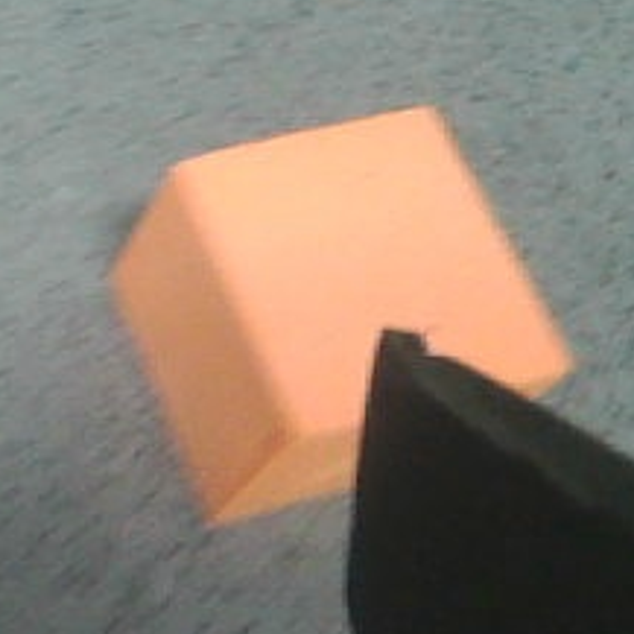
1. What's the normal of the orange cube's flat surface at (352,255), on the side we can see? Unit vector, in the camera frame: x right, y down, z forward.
x=0.33, y=-0.41, z=-0.85
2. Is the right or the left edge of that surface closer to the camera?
Left
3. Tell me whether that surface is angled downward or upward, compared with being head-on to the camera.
Up
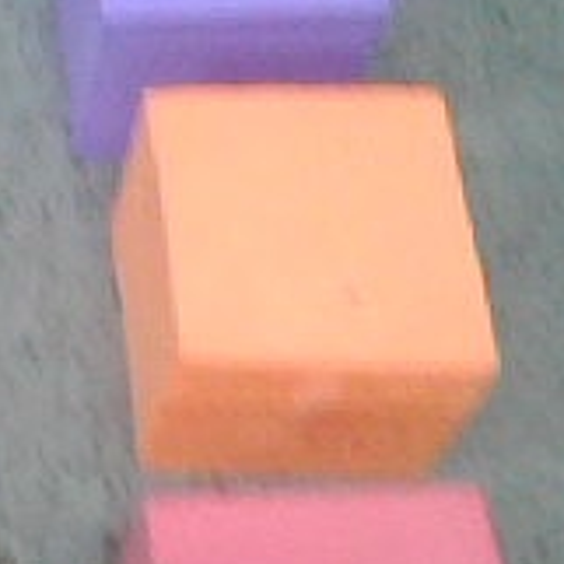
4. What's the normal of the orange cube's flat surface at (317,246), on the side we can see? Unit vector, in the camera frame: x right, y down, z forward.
x=0.18, y=-0.47, z=-0.86
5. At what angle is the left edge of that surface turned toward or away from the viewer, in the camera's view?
Toward by 13°
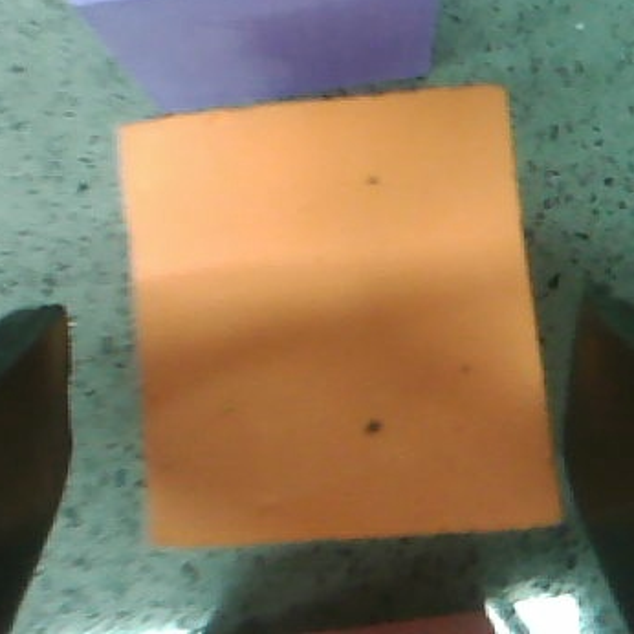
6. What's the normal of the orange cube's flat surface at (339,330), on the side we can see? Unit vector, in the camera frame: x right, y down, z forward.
x=-0.09, y=-0.06, z=-0.99
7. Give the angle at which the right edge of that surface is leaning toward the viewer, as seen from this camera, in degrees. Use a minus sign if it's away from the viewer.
4
